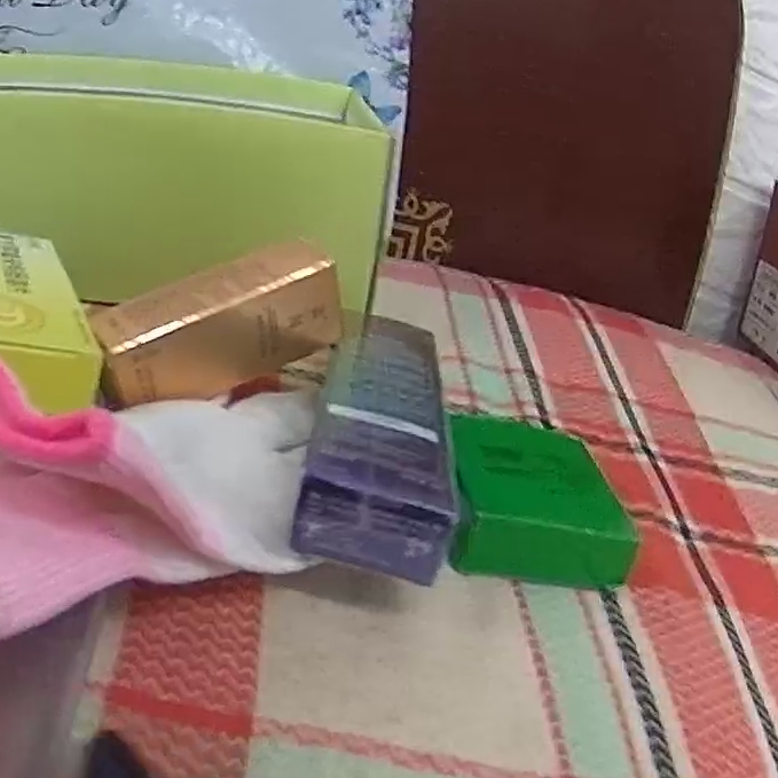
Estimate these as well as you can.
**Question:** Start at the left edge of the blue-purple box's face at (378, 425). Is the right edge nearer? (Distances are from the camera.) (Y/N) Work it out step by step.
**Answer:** Normal (right, down, forward): (0.26, -0.90, -0.34)
Result: N

